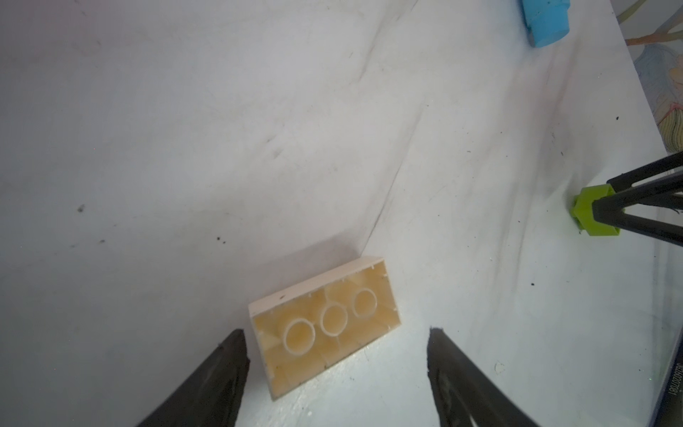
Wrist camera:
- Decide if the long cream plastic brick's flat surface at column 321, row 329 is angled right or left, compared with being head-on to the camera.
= right
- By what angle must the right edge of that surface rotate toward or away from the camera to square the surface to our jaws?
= turn it toward the camera by 23 deg
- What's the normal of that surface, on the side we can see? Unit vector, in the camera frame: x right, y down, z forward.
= (0.40, -0.12, -0.91)
